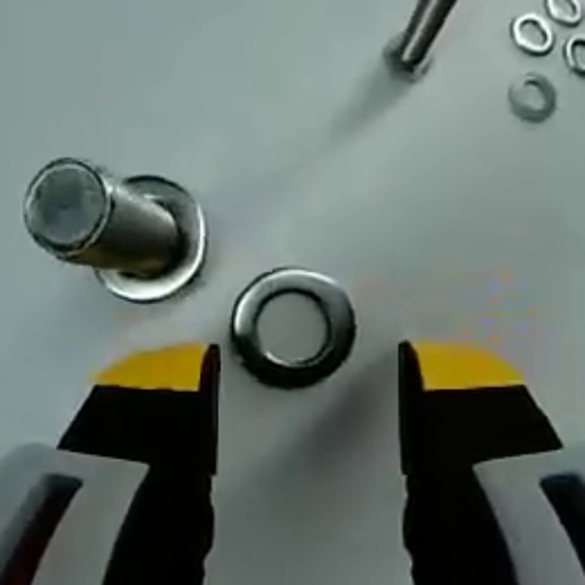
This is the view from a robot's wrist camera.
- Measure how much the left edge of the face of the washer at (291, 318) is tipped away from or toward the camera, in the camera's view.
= 2 degrees toward the camera
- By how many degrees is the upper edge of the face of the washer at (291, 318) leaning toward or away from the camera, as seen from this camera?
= 5 degrees toward the camera
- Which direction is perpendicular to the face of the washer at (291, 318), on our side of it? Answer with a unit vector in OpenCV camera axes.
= [0.04, 0.03, -1.00]
